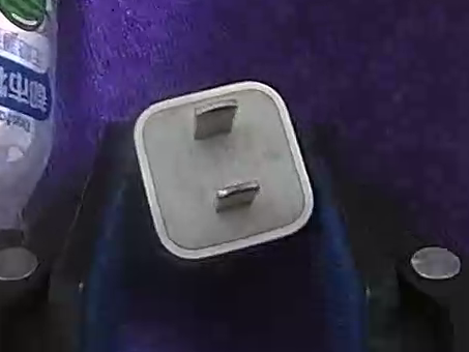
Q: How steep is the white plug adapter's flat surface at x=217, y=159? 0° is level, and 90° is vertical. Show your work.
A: Normal (right, down, forward): x=0.01, y=-0.24, z=-0.97
Up: x=0.07, y=-0.18, z=-0.98
Result: 4°
